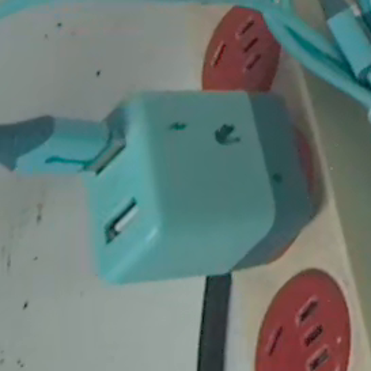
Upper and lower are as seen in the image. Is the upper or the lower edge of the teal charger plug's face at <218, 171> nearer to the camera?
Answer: Lower
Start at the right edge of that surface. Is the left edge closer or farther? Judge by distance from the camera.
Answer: Closer
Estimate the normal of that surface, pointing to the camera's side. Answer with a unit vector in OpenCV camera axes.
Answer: [0.50, -0.47, -0.73]
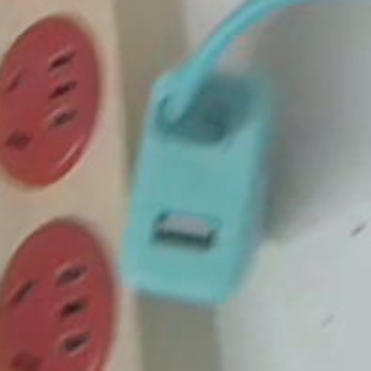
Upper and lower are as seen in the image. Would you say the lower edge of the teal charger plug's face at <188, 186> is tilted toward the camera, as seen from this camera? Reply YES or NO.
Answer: NO
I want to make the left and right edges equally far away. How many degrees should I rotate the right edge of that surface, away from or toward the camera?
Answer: Turn it 18 degrees away from the camera
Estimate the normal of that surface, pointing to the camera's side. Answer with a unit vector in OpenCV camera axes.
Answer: [-0.31, 0.19, -0.93]
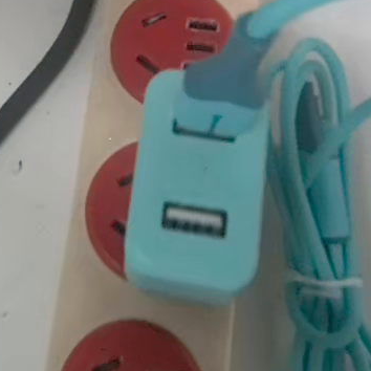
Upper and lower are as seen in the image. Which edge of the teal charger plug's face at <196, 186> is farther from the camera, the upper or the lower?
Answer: Upper
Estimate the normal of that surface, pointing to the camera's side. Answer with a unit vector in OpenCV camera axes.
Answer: [0.07, -0.24, -0.97]
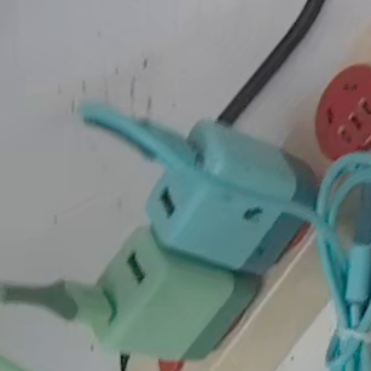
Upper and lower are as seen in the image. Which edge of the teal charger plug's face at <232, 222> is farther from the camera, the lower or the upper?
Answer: Lower
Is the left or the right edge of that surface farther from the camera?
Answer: Right
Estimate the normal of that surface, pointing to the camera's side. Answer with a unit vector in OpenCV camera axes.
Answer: [0.20, 0.62, -0.76]
